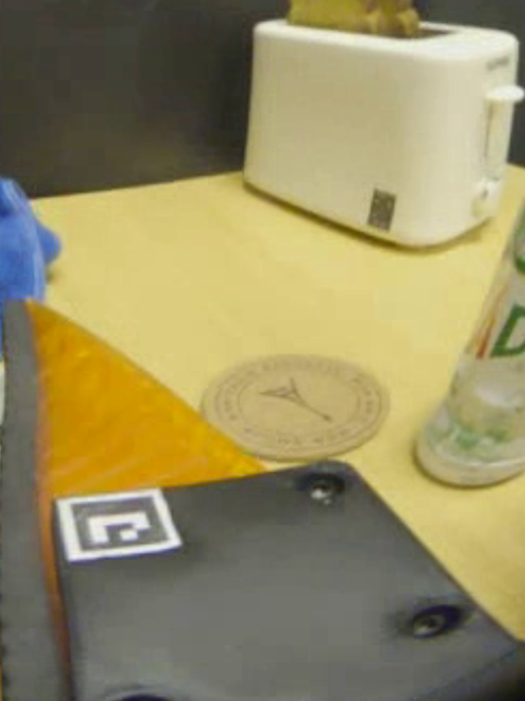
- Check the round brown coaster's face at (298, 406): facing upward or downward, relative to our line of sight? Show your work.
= Normal (right, down, forward): x=0.11, y=-0.79, z=-0.60
Result: up
